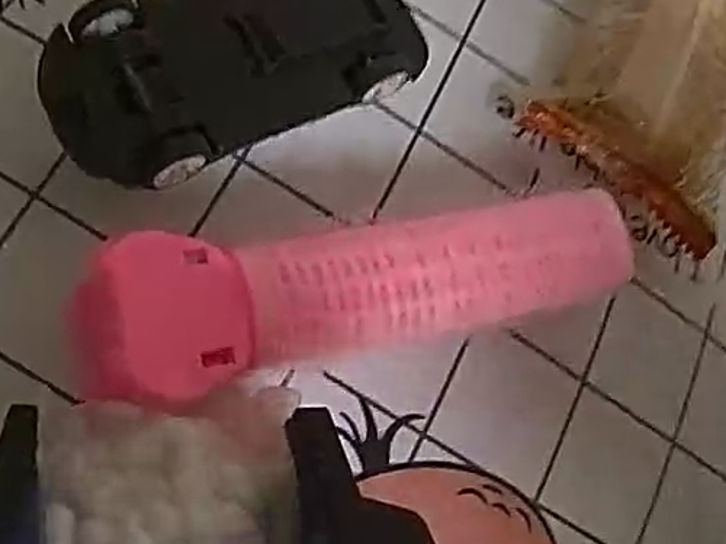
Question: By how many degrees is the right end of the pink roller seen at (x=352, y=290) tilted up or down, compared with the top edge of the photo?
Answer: up by 11 degrees

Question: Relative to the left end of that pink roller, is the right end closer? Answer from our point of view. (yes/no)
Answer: no

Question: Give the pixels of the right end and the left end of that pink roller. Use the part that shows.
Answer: (x=630, y=230) and (x=72, y=341)

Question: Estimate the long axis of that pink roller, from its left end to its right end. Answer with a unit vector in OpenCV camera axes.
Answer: (0.85, -0.16, 0.50)

